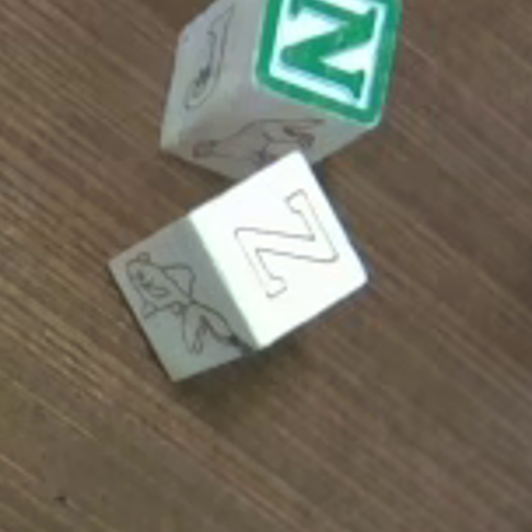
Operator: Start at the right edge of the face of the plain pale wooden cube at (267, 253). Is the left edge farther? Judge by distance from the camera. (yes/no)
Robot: No.
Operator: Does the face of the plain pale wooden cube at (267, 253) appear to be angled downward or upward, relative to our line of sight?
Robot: Up.
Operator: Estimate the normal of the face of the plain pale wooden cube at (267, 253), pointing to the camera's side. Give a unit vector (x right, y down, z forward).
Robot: [0.57, -0.31, -0.76]
